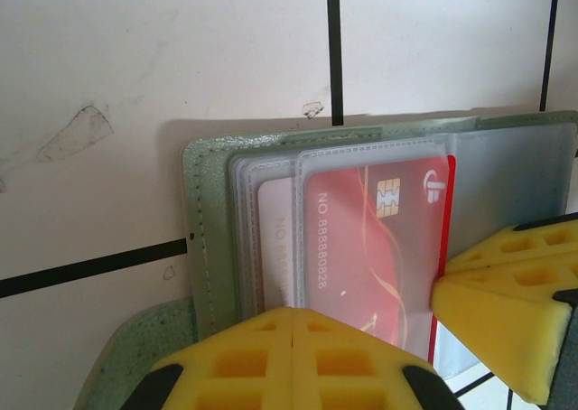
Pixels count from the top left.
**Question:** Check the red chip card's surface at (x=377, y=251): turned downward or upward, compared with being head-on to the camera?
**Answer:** down

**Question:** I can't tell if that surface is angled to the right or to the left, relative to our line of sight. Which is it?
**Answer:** right

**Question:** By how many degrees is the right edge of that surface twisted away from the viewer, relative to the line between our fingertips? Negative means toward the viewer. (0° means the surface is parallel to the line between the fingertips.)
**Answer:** 27

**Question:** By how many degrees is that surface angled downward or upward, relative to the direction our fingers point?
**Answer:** up by 13°

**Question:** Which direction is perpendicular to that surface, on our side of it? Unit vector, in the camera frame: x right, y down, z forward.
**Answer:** x=0.46, y=0.23, z=-0.86

